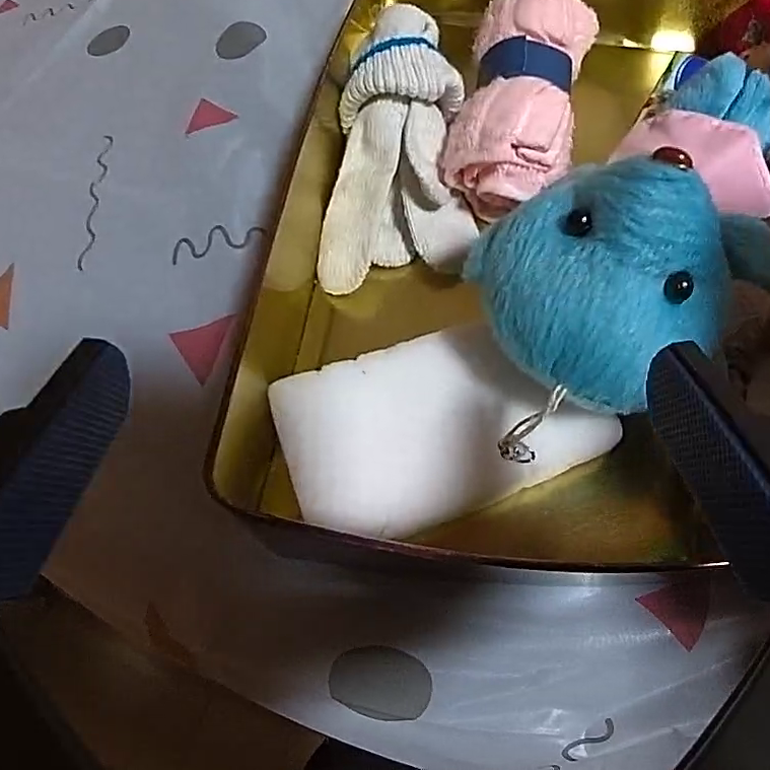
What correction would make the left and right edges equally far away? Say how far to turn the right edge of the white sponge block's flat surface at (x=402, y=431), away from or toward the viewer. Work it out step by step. Normal (right, down, forward): x=-0.03, y=-0.34, z=-0.94
Result: turn it away from the viewer by 1 degree
